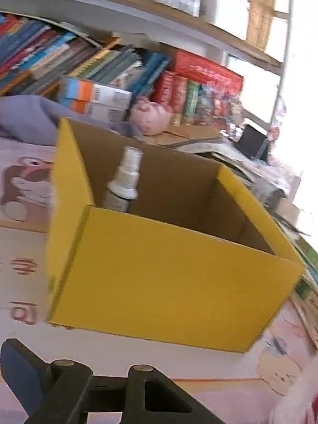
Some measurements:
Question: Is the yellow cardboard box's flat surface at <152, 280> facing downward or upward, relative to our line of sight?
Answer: Down

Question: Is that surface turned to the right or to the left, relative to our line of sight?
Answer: Right

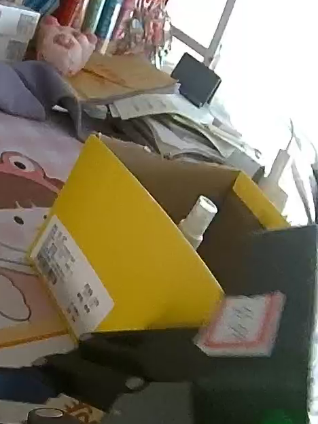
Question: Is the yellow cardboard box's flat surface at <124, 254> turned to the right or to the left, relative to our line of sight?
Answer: Left

